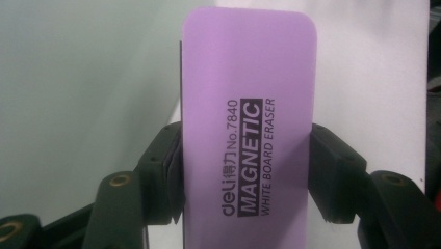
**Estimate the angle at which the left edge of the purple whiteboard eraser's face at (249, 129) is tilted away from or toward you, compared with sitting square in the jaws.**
6° toward me.

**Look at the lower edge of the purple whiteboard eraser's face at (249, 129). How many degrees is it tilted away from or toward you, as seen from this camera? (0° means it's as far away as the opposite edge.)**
5° away from me.

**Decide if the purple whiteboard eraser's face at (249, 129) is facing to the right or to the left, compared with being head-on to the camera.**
To the right.

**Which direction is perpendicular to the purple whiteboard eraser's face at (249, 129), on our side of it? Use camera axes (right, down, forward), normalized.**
(0.11, 0.07, -0.99)

